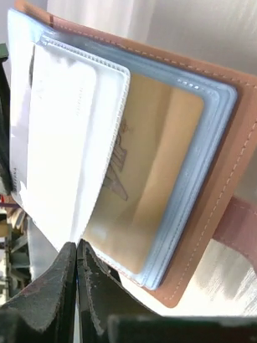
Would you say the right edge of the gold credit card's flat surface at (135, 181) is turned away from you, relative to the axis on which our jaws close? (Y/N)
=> N
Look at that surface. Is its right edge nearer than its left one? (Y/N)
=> Y
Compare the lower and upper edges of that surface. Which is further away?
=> lower
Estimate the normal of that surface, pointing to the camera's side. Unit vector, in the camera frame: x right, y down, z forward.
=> [-0.57, 0.15, -0.81]
